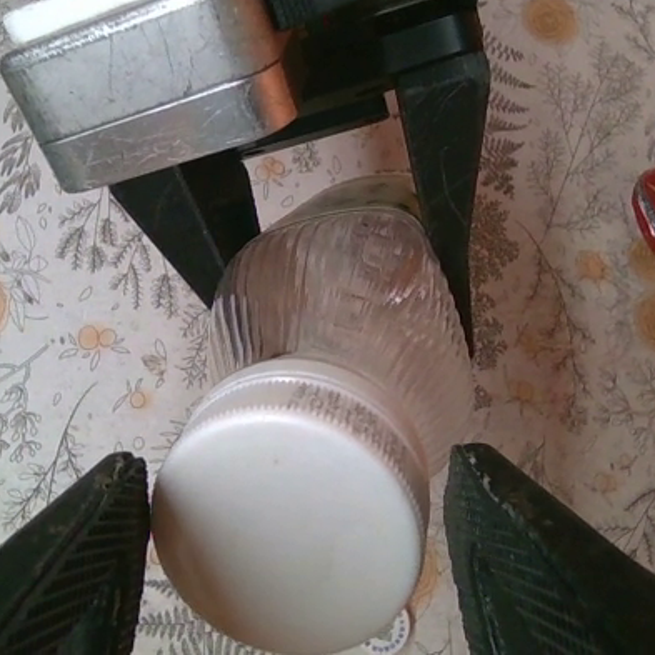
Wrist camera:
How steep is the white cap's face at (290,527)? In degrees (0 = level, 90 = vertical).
33°
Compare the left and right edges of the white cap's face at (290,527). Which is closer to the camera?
right
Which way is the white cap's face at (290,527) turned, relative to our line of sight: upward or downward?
down
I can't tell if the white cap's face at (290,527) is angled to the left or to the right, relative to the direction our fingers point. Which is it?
left
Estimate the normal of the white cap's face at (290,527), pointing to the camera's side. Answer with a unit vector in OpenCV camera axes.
[-0.12, 0.31, -0.94]
